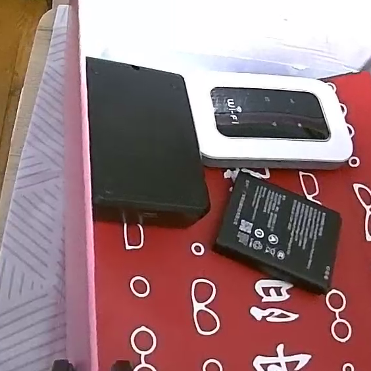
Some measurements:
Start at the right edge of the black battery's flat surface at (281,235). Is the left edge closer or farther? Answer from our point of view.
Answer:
closer
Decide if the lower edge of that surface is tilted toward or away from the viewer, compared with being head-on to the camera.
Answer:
toward
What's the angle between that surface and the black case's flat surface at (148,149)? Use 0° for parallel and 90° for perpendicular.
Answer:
12 degrees
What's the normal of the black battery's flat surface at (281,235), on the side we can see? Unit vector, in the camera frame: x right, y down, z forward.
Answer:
(0.21, -0.53, -0.82)
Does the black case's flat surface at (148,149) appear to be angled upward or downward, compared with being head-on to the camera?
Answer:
up
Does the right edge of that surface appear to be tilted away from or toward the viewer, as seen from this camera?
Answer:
away
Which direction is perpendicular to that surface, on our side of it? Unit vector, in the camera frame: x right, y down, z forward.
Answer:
(0.42, -0.48, -0.77)
